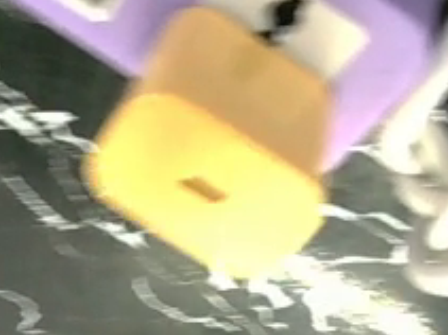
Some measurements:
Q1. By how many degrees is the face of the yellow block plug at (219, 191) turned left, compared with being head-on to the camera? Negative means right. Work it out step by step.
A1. Normal (right, down, forward): x=-0.18, y=0.57, z=-0.80
Result: 13

